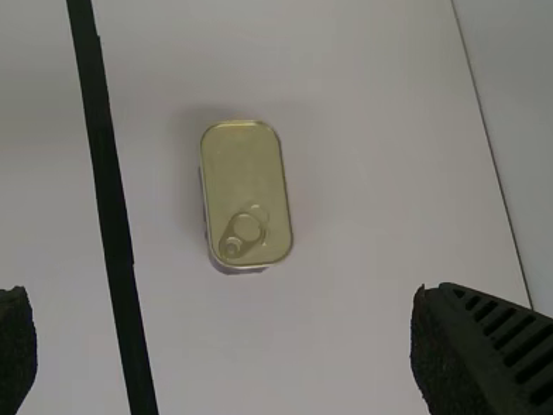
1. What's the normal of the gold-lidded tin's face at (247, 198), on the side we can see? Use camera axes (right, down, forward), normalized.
(0.18, -0.24, -0.96)
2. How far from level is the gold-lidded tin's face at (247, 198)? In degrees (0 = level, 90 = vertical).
3°
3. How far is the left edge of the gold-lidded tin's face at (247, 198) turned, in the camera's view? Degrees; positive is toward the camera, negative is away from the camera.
7
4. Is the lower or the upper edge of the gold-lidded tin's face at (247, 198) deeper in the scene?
Upper
